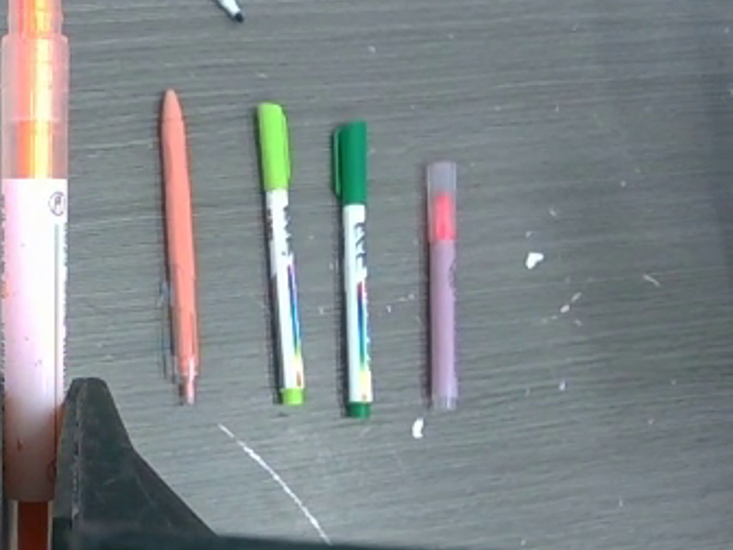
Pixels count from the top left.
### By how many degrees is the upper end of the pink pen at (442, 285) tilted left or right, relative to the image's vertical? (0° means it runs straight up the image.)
0°.

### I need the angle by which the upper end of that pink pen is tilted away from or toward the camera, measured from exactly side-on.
Away by 11°.

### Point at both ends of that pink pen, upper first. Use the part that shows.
(441, 162) and (443, 409)

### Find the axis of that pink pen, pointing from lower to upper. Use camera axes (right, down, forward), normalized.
[0.00, -0.98, 0.20]

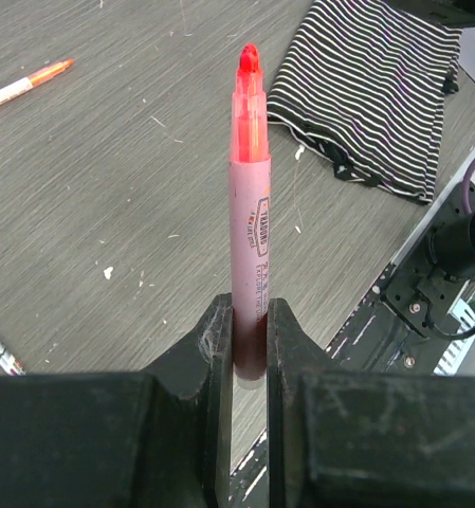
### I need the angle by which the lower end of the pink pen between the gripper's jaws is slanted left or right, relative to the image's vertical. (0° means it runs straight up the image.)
0°.

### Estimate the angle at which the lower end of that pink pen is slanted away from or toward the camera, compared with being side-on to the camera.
Away by 27°.

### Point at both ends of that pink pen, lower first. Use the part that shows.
(251, 380) and (249, 44)

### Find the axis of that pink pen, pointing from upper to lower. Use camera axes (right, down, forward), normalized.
[0.02, 0.88, 0.47]

